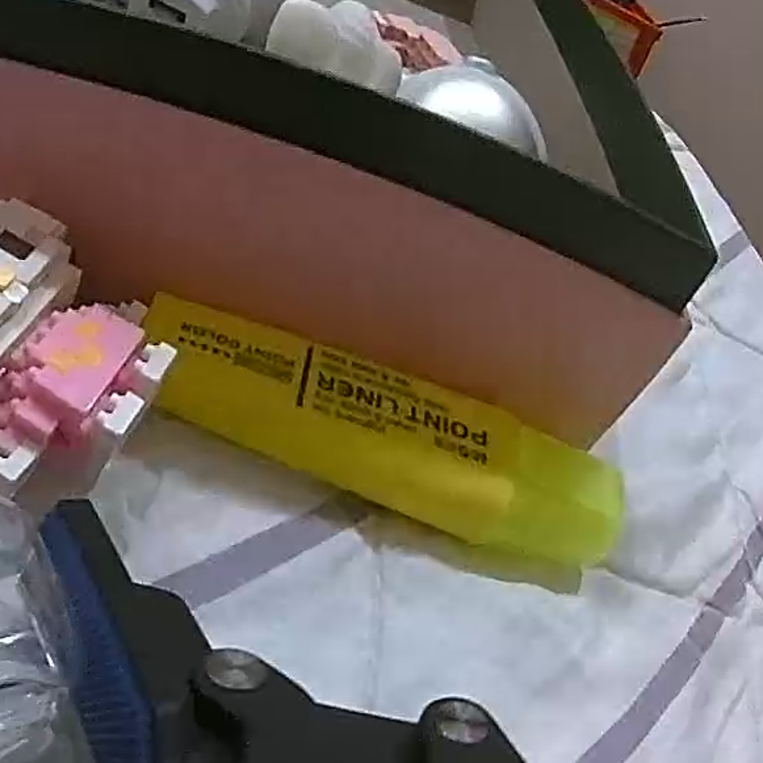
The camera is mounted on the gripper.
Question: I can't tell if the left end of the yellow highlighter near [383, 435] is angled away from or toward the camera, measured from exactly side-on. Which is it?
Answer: toward

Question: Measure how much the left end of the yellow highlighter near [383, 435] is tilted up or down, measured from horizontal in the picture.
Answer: 23 degrees up

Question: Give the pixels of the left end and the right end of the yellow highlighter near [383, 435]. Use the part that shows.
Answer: [139, 338] and [616, 536]

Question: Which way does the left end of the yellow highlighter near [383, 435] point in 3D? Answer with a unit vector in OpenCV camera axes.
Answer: (-0.92, -0.36, -0.19)

